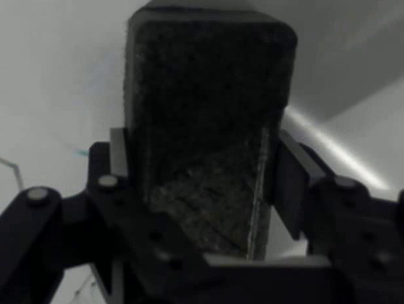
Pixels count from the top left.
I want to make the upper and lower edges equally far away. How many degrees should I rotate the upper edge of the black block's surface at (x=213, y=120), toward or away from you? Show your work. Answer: Normal (right, down, forward): (0.24, 0.38, -0.89)
Result: turn it 19 deg away from me
